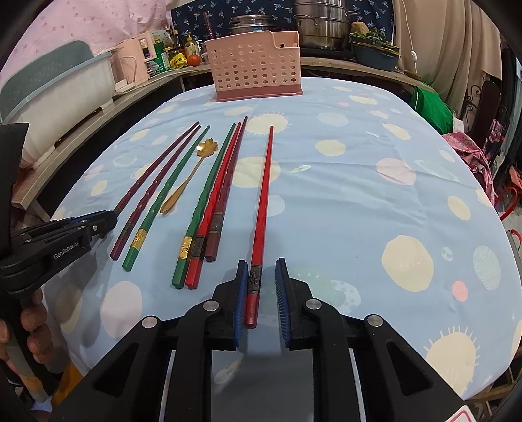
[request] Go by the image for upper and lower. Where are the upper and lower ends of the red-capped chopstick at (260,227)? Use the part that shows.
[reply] (271,126) and (249,328)
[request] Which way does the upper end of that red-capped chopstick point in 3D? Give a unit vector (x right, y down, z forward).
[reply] (0.09, -0.75, 0.66)
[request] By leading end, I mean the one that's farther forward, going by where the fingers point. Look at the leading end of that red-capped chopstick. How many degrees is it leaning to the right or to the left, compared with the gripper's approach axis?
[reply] 6° to the right
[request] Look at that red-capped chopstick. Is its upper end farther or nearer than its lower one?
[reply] Farther
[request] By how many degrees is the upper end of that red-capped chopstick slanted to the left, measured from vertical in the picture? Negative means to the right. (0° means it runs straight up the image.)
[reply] -6
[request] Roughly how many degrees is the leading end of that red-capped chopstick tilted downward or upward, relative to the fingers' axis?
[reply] 35° upward
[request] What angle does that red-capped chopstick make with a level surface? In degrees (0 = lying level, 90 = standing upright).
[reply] 1°
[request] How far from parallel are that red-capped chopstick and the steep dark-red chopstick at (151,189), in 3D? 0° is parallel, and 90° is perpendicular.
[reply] 3°
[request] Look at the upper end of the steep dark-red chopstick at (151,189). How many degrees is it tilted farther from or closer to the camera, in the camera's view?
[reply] 40° farther from the camera
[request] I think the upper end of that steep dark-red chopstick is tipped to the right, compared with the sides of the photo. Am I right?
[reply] Yes
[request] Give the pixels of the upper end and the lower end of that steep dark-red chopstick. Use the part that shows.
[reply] (200,125) and (112,259)
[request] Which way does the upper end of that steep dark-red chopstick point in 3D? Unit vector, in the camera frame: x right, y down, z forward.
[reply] (0.13, -0.75, 0.65)
